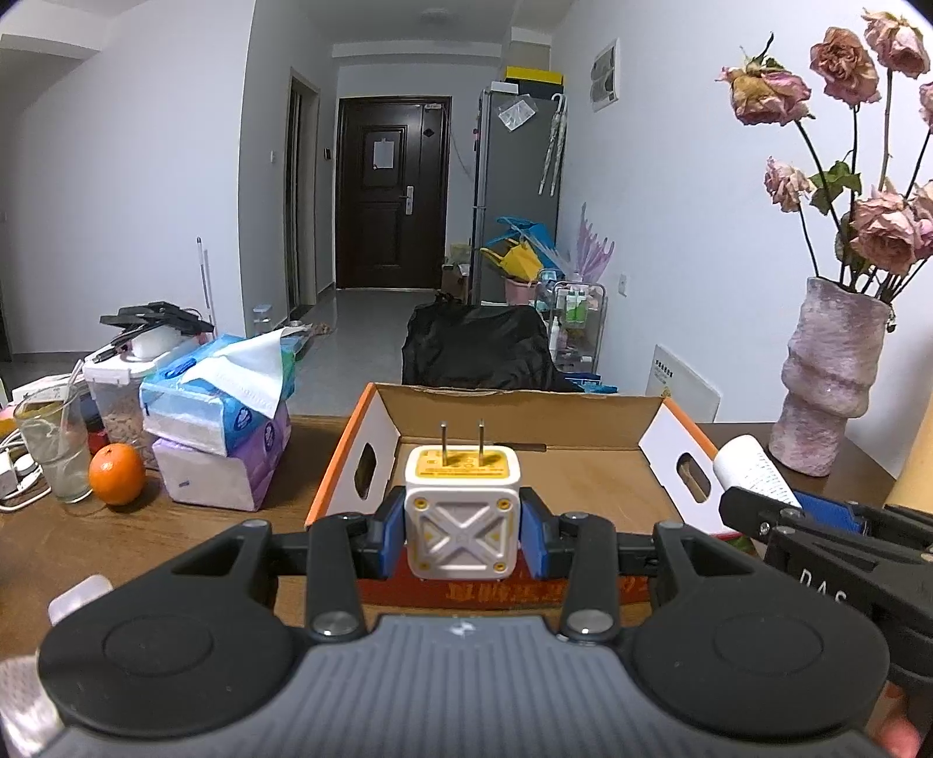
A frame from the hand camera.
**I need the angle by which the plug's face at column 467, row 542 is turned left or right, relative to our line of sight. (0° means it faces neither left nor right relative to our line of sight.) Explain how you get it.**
Normal (right, down, forward): (-0.01, 0.19, -0.98)
Result: 0°

